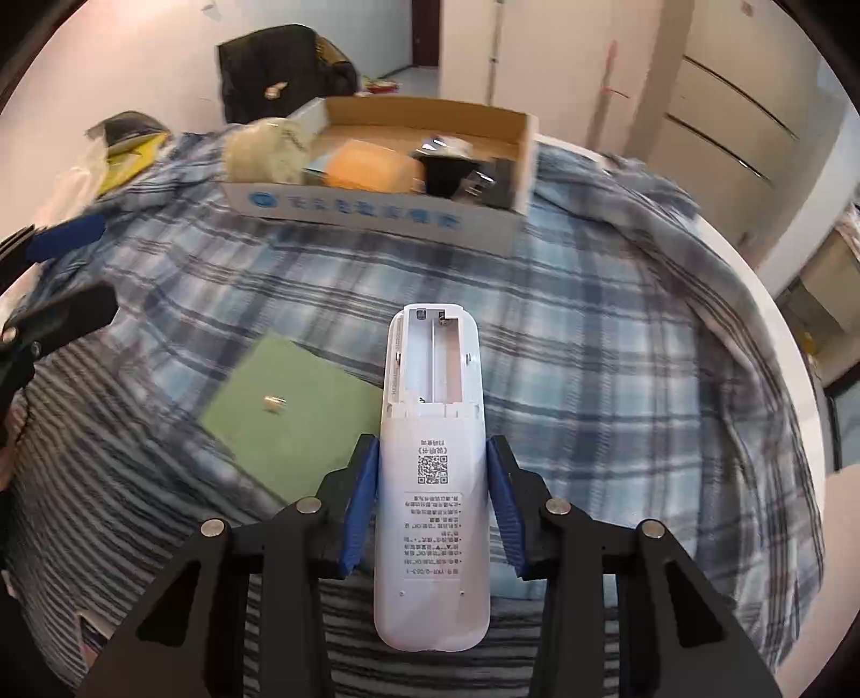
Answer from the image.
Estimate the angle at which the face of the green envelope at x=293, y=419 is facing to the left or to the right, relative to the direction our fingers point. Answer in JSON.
{"direction": "right", "degrees": 1}
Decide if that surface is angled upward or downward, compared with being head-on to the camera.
up
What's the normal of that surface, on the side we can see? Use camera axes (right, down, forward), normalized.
(0.02, -0.50, -0.87)
